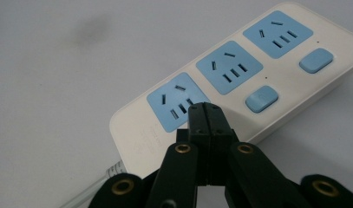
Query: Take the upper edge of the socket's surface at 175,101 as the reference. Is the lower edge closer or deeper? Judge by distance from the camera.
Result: Closer
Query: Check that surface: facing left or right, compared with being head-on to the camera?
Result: Left
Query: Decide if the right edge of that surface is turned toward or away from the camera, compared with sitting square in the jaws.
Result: Toward the camera
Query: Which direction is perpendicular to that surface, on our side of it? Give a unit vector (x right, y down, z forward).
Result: x=-0.28, y=-0.43, z=-0.86
